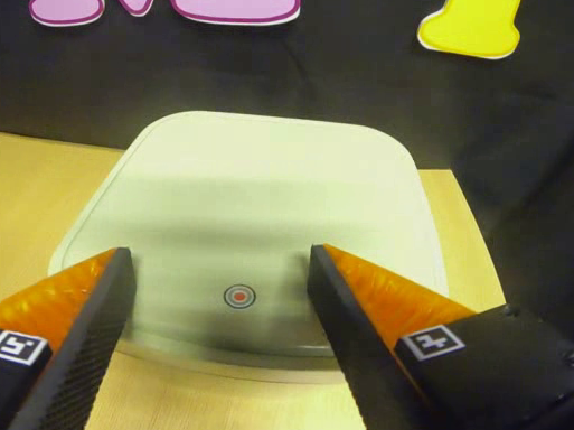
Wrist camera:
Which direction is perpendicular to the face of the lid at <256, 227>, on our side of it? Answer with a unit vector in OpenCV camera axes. (0.08, -0.63, -0.77)
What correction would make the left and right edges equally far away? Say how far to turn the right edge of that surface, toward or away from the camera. turn it 2 degrees toward the camera
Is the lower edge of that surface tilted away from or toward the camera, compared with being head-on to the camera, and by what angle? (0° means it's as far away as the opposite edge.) 37 degrees toward the camera
